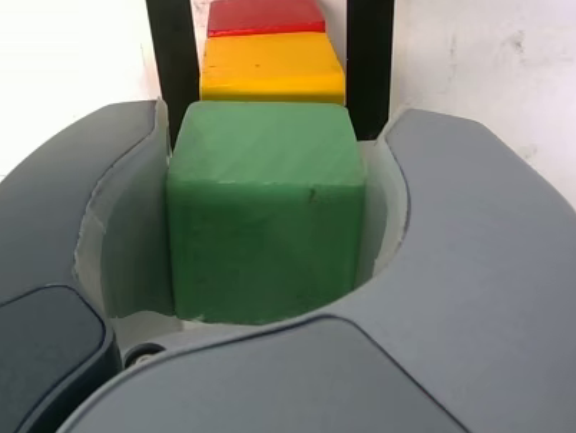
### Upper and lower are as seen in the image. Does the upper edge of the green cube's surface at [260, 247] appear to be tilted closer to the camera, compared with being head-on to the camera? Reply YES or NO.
YES

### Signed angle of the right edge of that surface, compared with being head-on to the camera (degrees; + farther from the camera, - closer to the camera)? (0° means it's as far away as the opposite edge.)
0

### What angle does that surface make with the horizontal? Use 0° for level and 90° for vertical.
7°

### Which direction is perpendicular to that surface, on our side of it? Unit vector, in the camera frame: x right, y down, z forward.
[0.05, 0.50, -0.87]

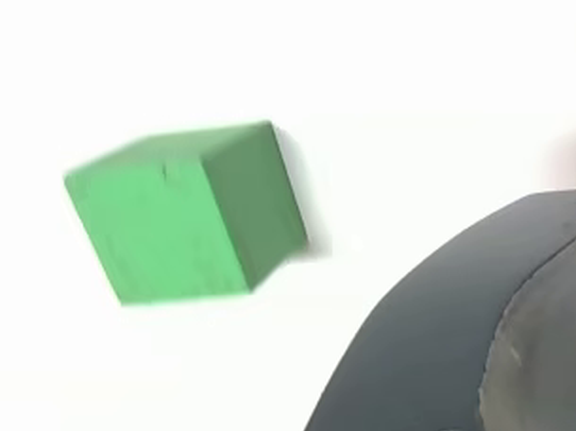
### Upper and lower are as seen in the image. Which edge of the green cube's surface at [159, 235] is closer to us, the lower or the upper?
upper

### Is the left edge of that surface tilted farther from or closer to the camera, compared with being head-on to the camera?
farther

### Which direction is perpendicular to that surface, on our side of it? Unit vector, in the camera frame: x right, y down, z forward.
[-0.37, 0.36, -0.86]

